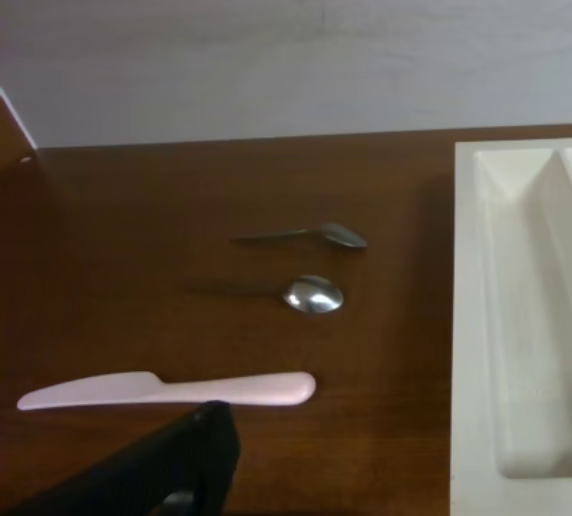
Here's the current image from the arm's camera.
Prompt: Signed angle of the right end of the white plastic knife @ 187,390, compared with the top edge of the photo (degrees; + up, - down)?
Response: 0

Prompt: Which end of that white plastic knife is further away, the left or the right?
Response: Left.

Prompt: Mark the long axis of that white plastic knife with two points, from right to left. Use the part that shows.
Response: 314,391 and 21,391

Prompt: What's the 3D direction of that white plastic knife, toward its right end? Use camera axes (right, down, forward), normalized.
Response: x=0.91, y=-0.02, z=-0.41

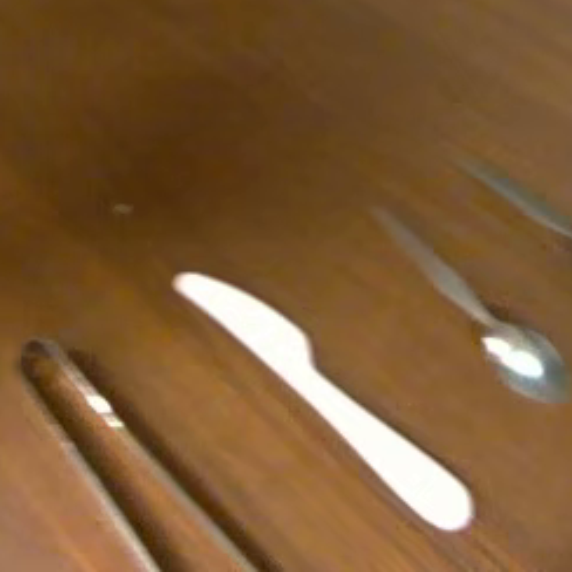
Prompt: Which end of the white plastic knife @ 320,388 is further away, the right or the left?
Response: Left.

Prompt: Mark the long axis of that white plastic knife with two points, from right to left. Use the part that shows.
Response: 464,528 and 191,262

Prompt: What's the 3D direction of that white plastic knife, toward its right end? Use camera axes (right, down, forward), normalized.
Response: x=0.69, y=0.62, z=-0.37

